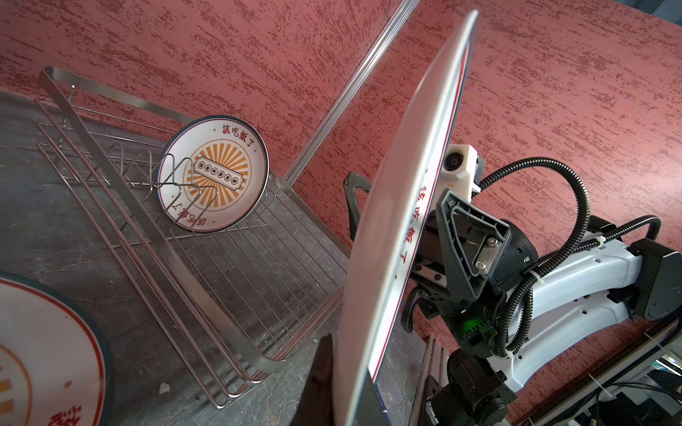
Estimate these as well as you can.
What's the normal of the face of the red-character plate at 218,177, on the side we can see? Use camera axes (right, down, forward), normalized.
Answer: (-0.03, -0.24, -0.97)
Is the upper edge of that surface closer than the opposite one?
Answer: no
